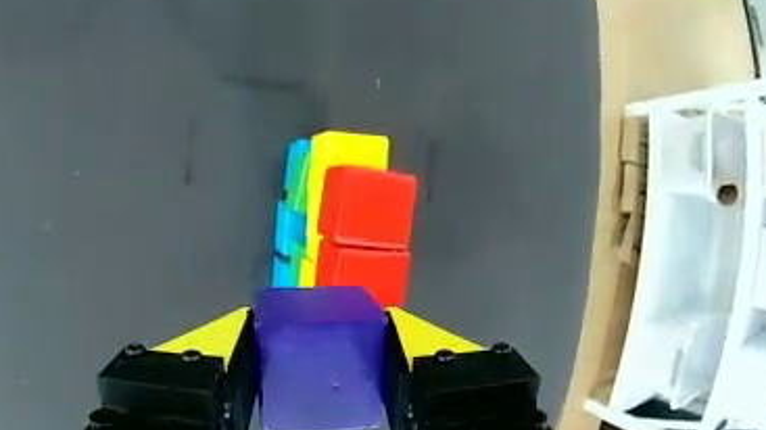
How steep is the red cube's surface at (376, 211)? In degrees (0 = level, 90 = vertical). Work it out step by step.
Normal (right, down, forward): [0.38, 0.05, -0.92]
Up: [0.39, 0.08, -0.92]
Result: 2°
